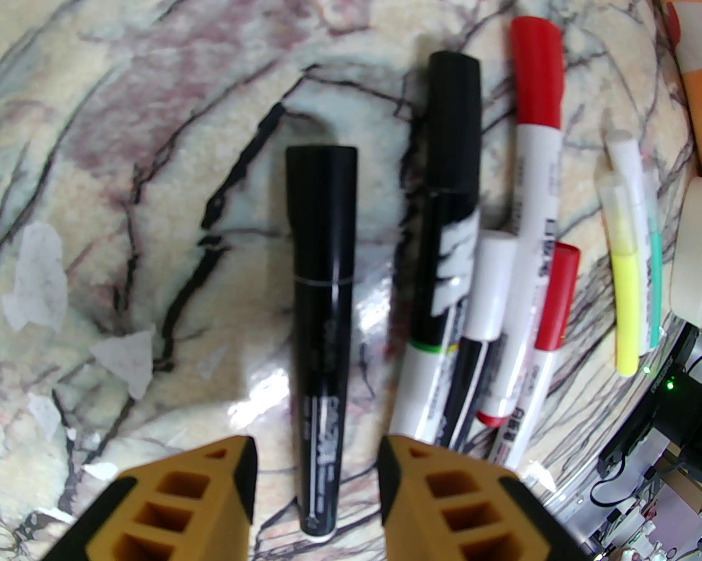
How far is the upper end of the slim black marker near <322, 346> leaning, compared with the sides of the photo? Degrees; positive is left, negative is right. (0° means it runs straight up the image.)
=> -1
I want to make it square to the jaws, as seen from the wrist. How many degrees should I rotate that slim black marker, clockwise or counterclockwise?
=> 0°.
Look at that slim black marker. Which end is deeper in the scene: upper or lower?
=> Lower.
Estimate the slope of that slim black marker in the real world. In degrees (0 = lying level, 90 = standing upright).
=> 1°.
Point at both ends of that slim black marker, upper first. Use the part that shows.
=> <325, 145> and <318, 540>
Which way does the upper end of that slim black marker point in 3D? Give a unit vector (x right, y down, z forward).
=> x=0.04, y=-0.95, z=-0.30
